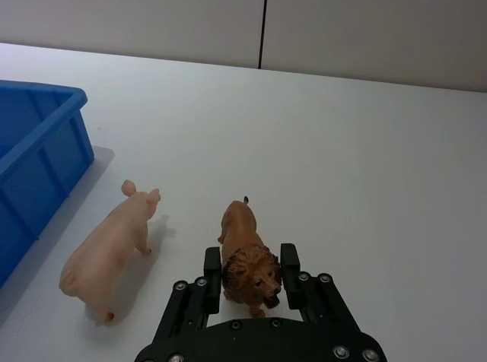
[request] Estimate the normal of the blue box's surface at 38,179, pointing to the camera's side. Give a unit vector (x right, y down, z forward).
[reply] x=0.99, y=0.15, z=0.03
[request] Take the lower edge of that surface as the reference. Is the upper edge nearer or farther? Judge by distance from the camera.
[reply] Nearer
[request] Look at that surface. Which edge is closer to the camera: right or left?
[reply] The left edge
